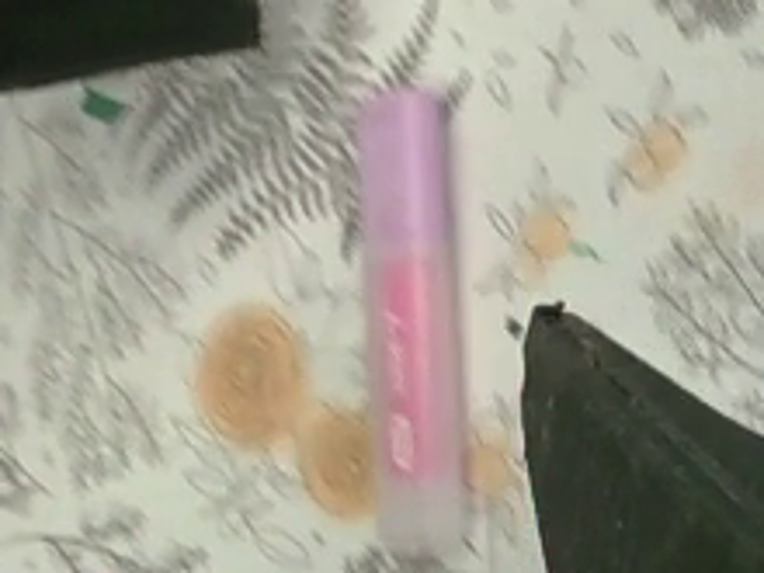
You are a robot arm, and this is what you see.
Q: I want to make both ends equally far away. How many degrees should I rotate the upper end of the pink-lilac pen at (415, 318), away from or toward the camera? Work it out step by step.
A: Ends: upper (400, 91); lower (429, 554)
Axis, lower to upper (right, down, forward): [-0.05, -0.99, 0.14]
Result: turn it toward the camera by 7 deg
